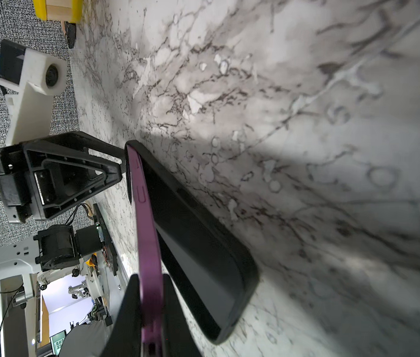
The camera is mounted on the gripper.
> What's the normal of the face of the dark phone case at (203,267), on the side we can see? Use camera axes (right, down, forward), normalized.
(-0.71, 0.20, -0.67)
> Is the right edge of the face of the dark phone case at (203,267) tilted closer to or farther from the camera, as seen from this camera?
closer
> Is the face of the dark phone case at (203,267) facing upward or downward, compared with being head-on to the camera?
down
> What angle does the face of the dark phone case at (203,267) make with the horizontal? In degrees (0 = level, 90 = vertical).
3°
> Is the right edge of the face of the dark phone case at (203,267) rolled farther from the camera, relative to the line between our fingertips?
no
